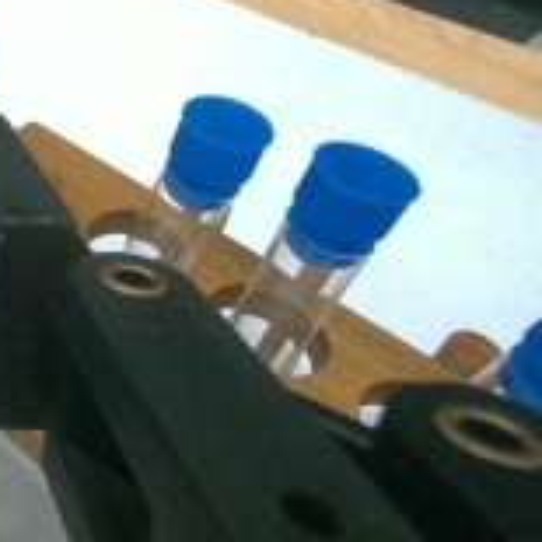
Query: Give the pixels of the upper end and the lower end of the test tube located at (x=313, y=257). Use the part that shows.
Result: (x=378, y=152) and (x=250, y=358)
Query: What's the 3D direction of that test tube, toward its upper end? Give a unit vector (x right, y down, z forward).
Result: [0.36, -0.67, -0.66]
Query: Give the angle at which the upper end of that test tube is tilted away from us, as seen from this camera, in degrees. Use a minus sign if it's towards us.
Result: -40
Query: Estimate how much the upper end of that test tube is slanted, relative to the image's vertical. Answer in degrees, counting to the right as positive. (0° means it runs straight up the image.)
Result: 32
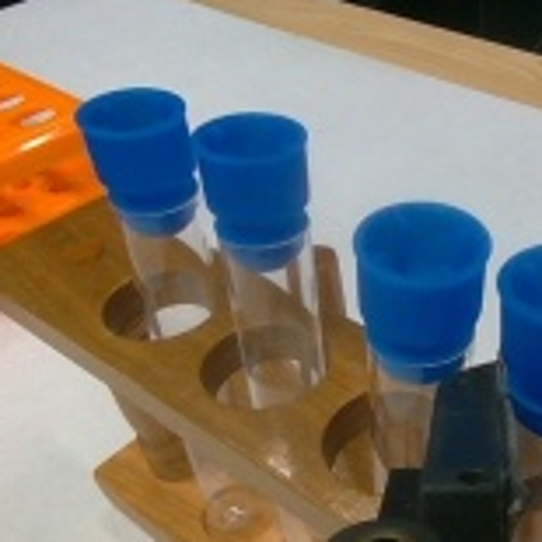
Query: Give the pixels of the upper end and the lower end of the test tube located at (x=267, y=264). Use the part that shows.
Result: (x=244, y=113) and (x=289, y=404)
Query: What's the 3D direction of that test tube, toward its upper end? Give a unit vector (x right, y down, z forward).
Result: [-0.11, -0.81, -0.58]
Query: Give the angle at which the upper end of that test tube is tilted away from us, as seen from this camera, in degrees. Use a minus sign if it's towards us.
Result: -36
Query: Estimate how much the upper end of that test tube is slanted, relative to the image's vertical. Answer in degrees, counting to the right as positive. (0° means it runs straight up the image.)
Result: -9
